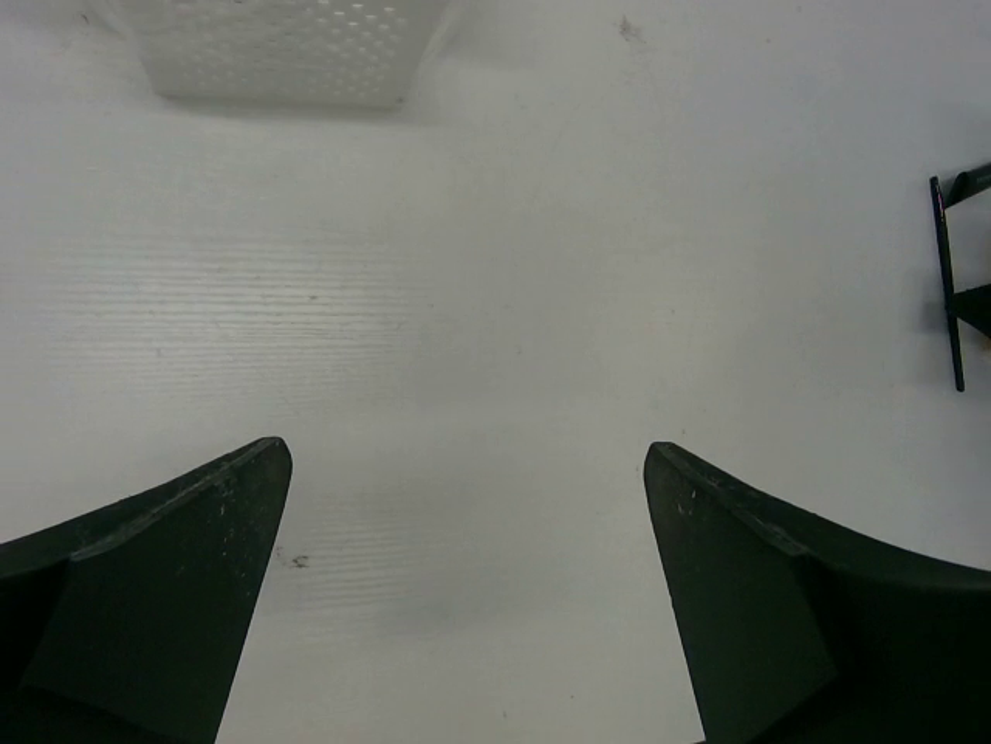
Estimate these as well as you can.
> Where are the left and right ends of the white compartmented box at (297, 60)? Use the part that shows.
(111, 62) and (461, 59)
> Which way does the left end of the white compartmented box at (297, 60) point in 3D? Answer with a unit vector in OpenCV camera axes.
x=-0.98, y=0.09, z=-0.17
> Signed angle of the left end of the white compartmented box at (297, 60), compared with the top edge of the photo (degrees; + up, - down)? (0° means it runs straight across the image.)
-1
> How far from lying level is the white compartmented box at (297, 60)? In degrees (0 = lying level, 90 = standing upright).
10°
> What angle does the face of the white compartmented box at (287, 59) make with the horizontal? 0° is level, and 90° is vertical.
90°
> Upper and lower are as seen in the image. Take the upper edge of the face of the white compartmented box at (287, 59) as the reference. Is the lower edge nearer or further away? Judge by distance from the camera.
Further away
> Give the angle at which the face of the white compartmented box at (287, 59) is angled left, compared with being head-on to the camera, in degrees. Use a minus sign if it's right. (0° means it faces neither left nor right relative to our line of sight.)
-2
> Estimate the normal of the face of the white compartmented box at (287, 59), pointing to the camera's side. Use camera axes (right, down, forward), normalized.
x=0.09, y=1.00, z=0.00
